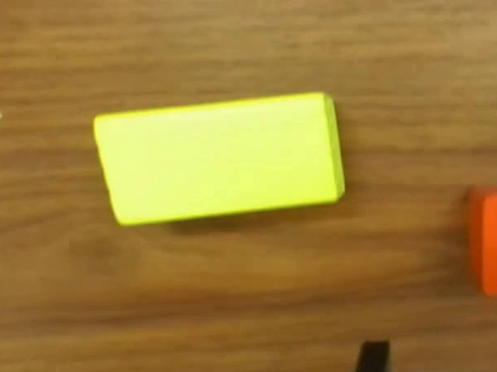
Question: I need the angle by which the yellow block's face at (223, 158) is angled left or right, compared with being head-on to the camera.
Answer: 14° left

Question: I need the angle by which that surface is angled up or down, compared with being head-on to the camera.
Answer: 5° down

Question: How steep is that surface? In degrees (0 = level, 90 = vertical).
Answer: 2°

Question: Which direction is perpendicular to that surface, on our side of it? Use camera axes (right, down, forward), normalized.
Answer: x=-0.21, y=0.12, z=-0.97

